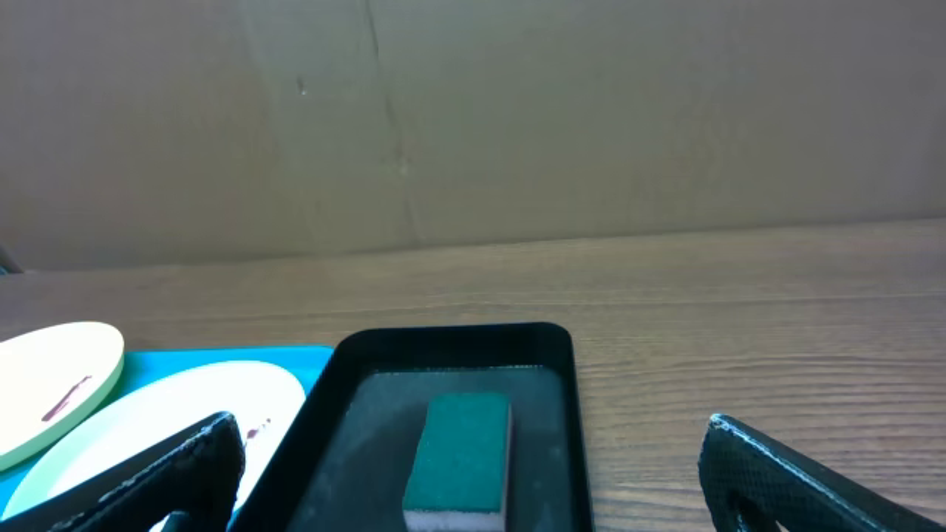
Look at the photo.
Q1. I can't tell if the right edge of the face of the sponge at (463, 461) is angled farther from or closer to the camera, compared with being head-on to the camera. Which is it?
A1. closer to the camera

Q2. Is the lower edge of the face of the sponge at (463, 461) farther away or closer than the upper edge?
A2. closer

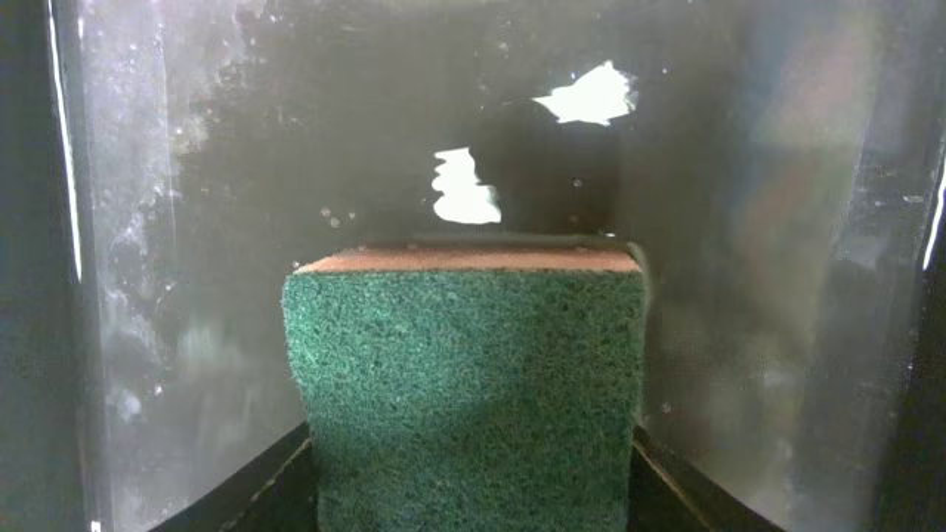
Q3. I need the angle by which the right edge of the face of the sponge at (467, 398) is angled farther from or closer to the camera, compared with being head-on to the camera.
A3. 6 deg closer to the camera

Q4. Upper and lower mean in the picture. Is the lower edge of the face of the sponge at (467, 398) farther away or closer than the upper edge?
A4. farther away

